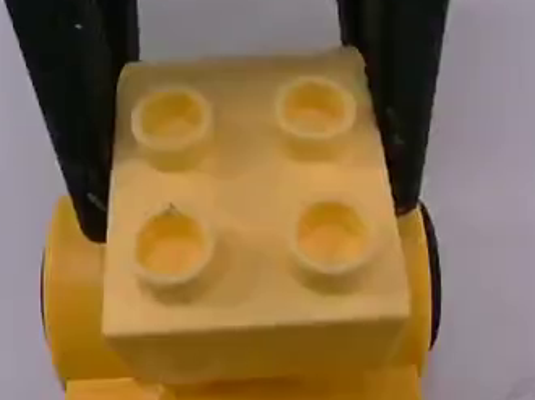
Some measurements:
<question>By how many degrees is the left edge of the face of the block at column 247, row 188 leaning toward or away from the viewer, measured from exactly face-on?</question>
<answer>2° away</answer>
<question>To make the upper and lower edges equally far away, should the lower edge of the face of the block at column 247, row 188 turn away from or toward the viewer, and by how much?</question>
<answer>turn it 31° away from the viewer</answer>
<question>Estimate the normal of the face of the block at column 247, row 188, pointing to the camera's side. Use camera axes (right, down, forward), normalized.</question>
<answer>(-0.01, -0.50, -0.87)</answer>
